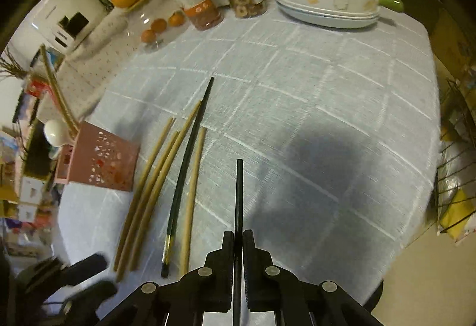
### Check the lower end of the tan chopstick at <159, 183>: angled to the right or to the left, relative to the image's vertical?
to the left

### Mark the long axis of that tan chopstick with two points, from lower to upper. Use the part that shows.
<130, 270> and <201, 101>

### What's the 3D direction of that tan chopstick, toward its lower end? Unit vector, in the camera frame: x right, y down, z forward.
(-0.42, 0.90, -0.13)

